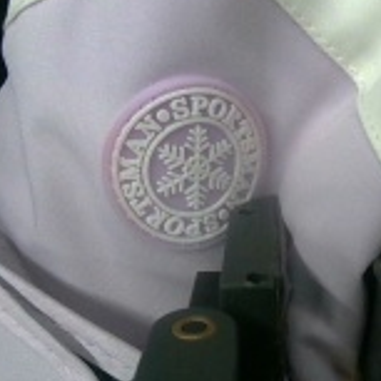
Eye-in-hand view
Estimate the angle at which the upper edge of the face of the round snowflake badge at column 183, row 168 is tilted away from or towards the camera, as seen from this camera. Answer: 19° towards
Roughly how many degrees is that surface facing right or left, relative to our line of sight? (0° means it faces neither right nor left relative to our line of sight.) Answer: 0°
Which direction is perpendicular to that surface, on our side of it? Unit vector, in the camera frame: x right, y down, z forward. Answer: (0.01, 0.37, -0.93)
